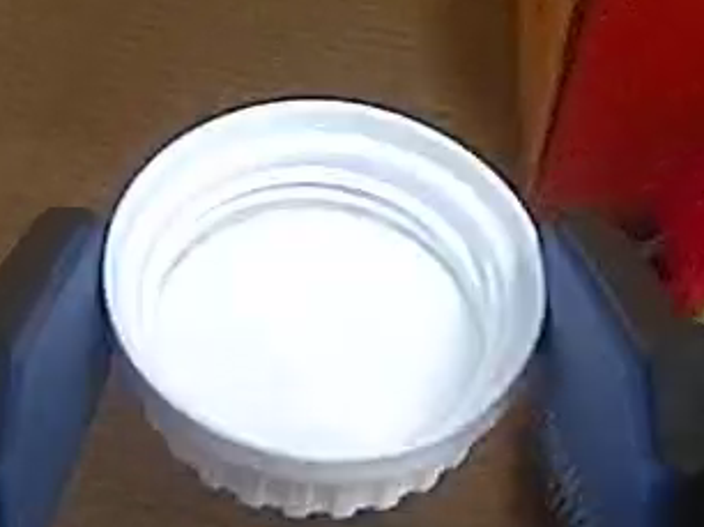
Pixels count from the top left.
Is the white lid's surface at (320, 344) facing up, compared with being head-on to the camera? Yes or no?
Yes.

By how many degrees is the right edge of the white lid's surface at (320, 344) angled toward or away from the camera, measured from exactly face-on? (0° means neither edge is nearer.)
1 deg away from the camera.

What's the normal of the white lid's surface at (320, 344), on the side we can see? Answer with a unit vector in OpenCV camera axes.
[0.03, -0.55, -0.83]

